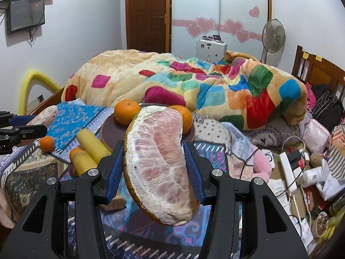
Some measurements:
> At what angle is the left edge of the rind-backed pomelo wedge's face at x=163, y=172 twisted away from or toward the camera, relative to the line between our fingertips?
toward the camera by 10°
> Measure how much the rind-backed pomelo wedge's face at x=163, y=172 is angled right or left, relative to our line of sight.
right by 15°
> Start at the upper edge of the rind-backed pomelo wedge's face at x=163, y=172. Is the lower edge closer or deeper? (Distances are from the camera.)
closer
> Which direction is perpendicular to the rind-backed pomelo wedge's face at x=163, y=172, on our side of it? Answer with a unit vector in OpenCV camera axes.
[0.28, -0.59, -0.76]
